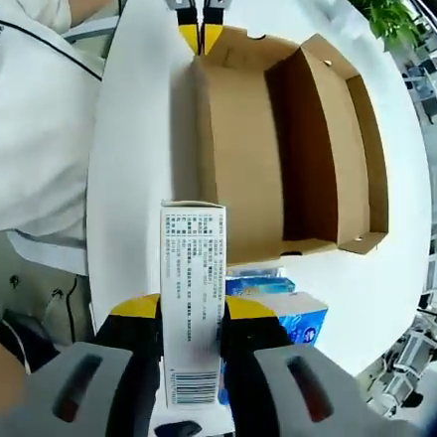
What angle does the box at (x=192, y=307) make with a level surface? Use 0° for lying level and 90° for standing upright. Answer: 4 deg
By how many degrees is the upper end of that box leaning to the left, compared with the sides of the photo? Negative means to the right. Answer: 0
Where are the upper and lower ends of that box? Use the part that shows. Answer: (x=190, y=202) and (x=192, y=408)
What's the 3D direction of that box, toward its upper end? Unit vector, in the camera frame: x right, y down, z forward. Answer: (-0.03, -1.00, 0.04)
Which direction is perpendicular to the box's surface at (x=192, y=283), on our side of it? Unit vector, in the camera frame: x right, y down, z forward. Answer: (0.17, -0.03, -0.98)
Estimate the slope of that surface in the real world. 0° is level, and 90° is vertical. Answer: 7 deg
